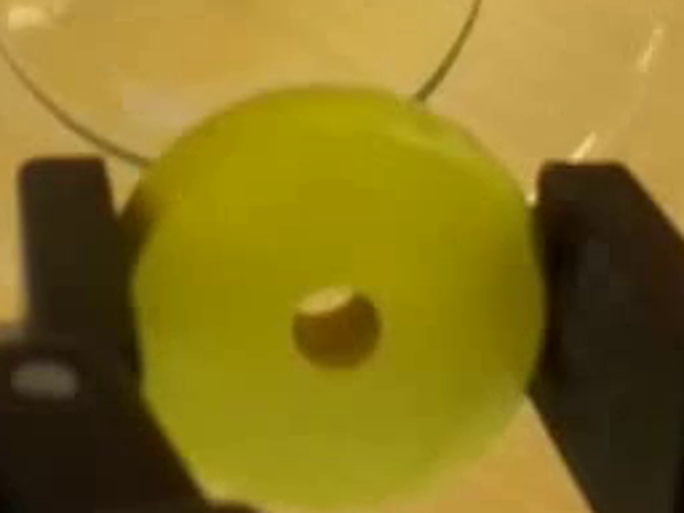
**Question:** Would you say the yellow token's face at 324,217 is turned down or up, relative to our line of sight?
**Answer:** down

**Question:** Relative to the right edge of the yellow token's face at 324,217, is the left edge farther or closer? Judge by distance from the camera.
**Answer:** closer

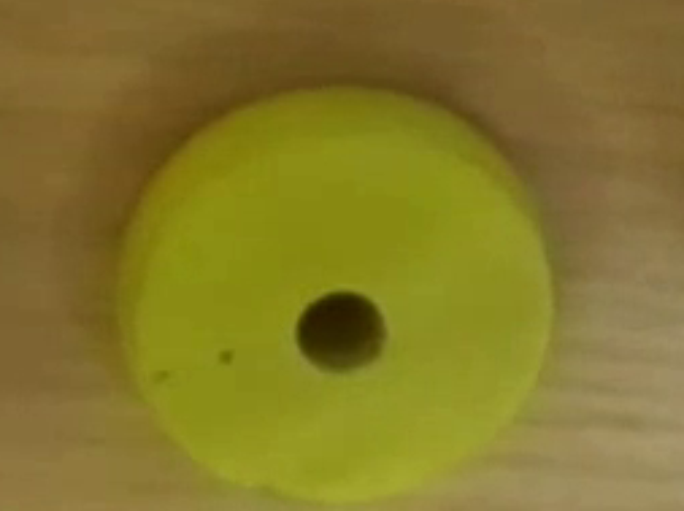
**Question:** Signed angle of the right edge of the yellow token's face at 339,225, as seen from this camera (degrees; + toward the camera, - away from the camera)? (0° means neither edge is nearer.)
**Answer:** -8

